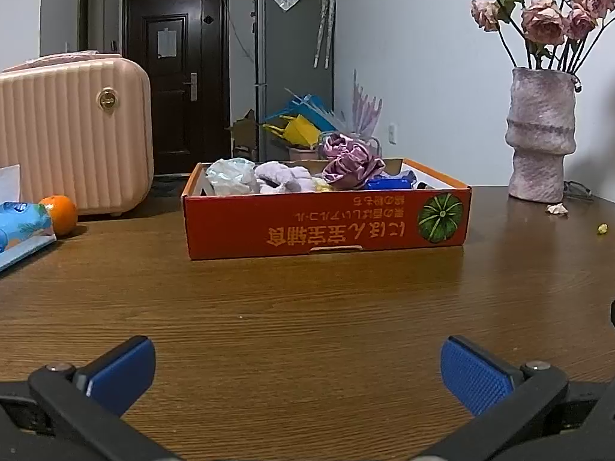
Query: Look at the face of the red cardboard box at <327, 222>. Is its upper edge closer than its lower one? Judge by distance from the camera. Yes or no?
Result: yes
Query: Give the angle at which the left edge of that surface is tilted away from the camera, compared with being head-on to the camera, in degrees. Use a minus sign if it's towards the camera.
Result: -12
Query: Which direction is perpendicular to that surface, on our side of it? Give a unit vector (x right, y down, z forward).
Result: [0.16, 0.35, -0.92]
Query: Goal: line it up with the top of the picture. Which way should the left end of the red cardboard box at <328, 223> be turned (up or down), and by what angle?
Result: turn it up by 5 degrees
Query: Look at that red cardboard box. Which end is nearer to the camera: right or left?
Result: the left end
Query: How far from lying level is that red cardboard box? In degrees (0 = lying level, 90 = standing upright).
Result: 2 degrees
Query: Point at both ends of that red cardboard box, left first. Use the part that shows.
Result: <184, 235> and <472, 212>
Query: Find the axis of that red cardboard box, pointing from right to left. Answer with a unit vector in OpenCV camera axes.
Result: [-0.98, 0.08, -0.17]
